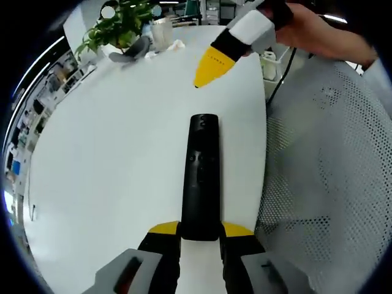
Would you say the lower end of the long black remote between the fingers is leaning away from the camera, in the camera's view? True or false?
false
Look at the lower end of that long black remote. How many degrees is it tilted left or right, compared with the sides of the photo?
0°
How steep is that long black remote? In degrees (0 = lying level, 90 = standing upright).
5°
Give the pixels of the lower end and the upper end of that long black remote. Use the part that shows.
(202, 240) and (203, 114)
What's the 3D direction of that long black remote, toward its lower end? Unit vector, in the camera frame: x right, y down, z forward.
[-0.03, 0.91, -0.42]
